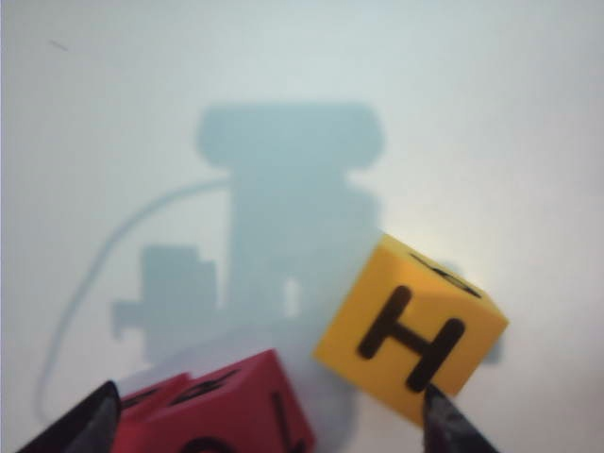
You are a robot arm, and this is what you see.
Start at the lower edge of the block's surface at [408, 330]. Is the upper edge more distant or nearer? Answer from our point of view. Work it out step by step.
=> Normal (right, down, forward): [-0.24, 0.10, -0.96]
Result: nearer
